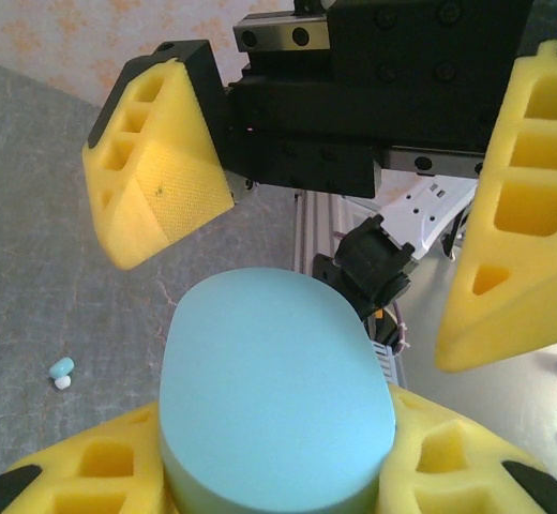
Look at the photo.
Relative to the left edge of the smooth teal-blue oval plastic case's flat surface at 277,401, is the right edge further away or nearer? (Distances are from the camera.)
further away
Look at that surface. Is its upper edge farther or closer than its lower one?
farther
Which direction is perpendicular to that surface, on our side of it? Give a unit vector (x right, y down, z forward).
[0.11, -0.80, -0.59]
